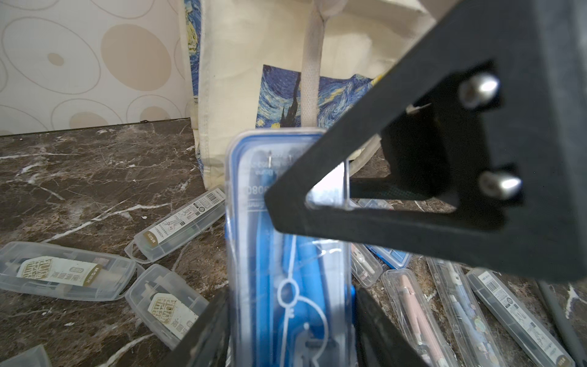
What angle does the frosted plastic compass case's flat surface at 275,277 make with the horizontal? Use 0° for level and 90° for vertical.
43 degrees

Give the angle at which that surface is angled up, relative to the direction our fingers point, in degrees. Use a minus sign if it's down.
29

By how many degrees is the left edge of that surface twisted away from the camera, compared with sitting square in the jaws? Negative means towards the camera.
0

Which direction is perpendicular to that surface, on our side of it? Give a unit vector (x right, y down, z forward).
x=0.01, y=-0.03, z=-1.00

